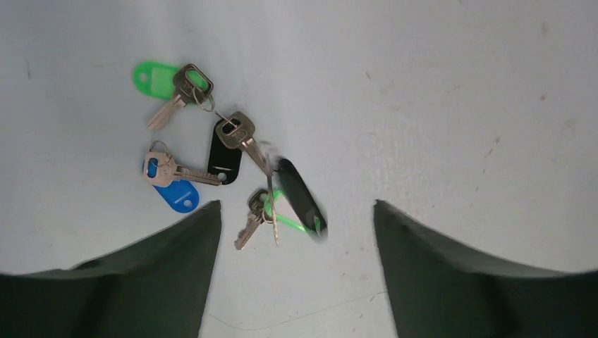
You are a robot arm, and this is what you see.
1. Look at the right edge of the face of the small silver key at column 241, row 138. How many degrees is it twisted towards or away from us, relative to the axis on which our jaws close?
away by 12°
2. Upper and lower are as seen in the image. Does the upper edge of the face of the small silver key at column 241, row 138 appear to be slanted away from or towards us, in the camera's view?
towards
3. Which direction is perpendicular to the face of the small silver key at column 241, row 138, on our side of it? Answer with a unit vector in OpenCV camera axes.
(0.21, 0.26, -0.94)
